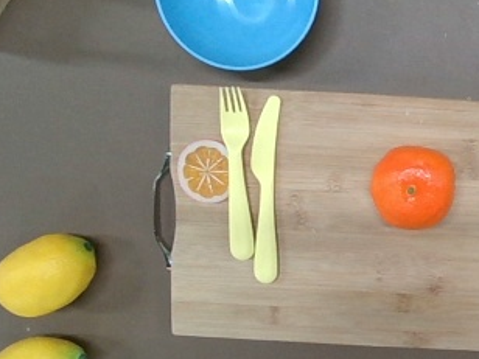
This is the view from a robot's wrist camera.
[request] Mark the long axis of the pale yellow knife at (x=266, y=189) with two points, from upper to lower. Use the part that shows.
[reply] (x=265, y=96) and (x=266, y=282)
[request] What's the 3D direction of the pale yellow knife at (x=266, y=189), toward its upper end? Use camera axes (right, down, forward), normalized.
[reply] (-0.01, -0.99, -0.13)
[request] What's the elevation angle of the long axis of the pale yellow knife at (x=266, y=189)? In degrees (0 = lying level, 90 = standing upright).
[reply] 0 degrees
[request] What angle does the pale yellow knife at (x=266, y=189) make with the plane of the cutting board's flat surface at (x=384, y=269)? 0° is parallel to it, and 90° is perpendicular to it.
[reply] 1 degree
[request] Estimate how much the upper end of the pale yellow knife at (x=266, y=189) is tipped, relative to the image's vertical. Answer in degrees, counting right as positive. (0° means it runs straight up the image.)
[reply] 0
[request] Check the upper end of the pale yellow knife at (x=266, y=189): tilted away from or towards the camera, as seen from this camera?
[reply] towards
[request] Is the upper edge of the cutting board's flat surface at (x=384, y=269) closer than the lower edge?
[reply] yes
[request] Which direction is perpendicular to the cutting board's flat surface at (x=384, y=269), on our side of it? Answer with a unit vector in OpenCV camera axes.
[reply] (-0.30, 0.14, -0.94)
